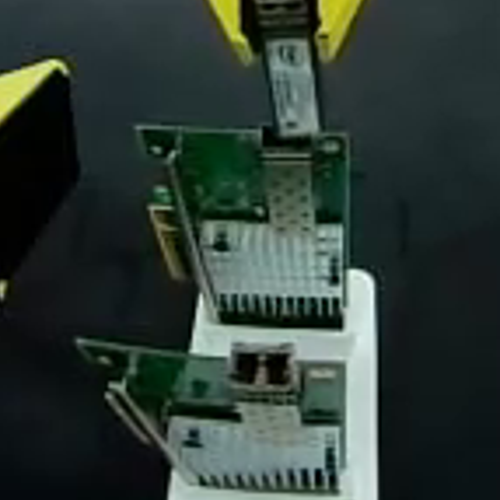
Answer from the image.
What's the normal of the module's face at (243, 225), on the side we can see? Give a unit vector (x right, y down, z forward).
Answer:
x=-0.12, y=0.80, z=-0.59
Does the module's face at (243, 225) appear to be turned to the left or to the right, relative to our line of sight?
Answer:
to the left
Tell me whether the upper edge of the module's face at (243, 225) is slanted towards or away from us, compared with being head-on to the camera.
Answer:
towards us
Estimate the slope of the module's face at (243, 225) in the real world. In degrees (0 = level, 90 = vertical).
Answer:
85 deg
